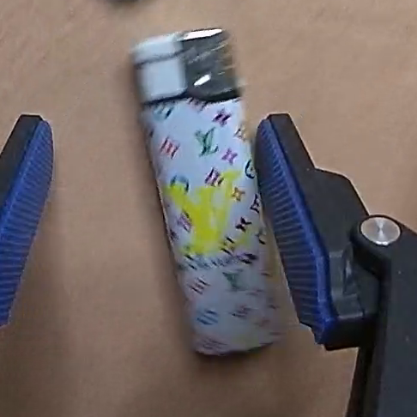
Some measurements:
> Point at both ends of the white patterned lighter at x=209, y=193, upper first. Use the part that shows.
x=178, y=32 and x=239, y=352
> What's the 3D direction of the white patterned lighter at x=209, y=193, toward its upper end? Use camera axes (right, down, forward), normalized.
x=-0.18, y=-0.93, z=-0.31
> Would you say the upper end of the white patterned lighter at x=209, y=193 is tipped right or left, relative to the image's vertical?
Left
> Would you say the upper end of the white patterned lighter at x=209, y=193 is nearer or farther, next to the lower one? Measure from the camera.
Nearer
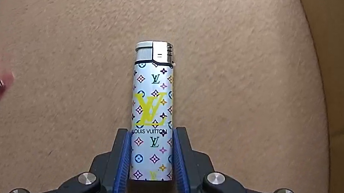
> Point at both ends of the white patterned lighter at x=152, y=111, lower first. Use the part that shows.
x=151, y=181 and x=154, y=41
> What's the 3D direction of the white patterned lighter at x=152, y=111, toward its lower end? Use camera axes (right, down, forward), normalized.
x=0.00, y=0.96, z=-0.27
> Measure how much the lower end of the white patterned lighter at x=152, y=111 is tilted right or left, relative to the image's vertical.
Left by 1°
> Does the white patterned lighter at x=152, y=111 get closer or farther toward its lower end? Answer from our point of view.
Closer
